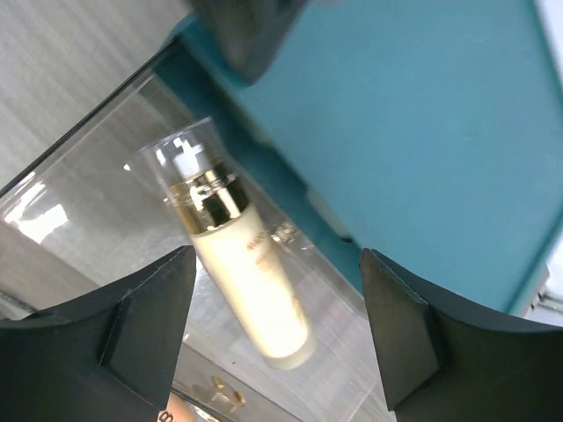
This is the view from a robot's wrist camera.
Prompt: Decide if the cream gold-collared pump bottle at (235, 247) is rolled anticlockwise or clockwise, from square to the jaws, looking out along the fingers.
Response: anticlockwise

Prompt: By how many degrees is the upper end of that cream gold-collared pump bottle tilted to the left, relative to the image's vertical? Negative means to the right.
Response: 28

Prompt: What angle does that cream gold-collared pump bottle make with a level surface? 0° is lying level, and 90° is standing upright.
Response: 2°

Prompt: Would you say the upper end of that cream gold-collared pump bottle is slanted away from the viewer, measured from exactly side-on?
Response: nope

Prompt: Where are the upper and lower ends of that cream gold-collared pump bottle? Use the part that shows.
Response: (175, 133) and (298, 364)

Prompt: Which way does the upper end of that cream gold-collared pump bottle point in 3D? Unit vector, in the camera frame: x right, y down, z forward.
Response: x=-0.40, y=-0.86, z=-0.31

